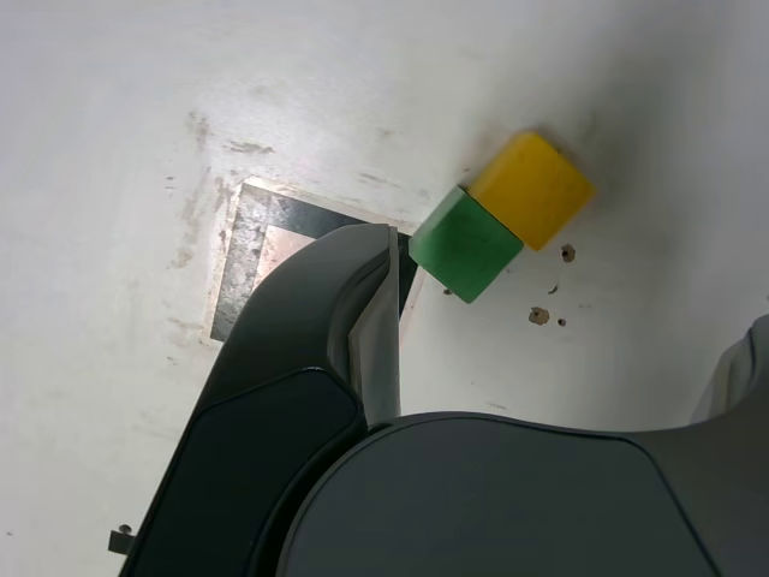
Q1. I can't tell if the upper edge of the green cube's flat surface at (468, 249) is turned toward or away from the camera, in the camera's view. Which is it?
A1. Toward the camera

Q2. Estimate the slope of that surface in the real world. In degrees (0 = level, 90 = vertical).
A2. 5°

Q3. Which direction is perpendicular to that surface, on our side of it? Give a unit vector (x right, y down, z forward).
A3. [-0.12, 0.26, -0.96]

